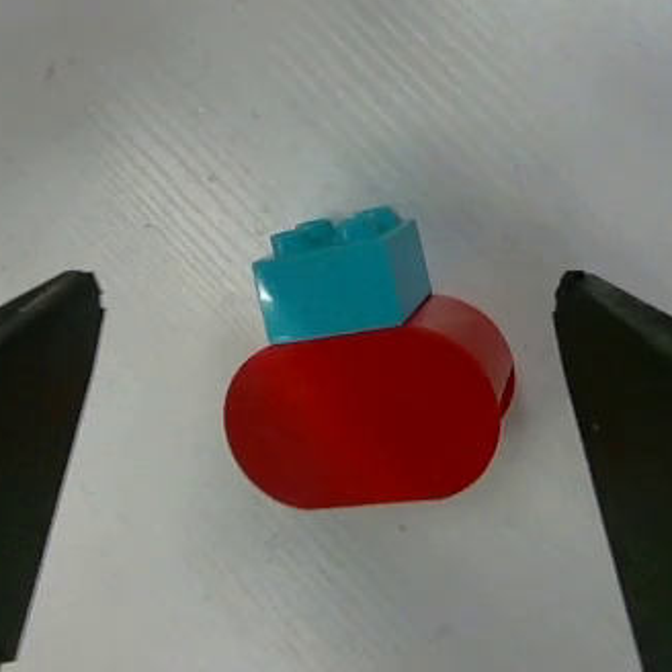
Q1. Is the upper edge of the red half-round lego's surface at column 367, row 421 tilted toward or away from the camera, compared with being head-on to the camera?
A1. Toward the camera

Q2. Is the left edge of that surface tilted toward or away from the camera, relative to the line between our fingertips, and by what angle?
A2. 17° away from the camera

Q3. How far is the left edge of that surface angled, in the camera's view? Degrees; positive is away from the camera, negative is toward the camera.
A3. 17

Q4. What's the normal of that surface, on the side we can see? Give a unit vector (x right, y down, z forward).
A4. [-0.30, 0.27, -0.91]

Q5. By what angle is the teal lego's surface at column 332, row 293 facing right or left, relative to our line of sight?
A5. 18° left

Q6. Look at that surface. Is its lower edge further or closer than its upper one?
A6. Further

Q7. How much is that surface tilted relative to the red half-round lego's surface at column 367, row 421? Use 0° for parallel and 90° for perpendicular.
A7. 2°

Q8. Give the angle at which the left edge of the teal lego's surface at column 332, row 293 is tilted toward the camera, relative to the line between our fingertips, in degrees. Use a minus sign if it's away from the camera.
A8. -18

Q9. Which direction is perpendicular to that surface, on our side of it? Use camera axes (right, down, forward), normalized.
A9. [-0.31, 0.23, -0.92]

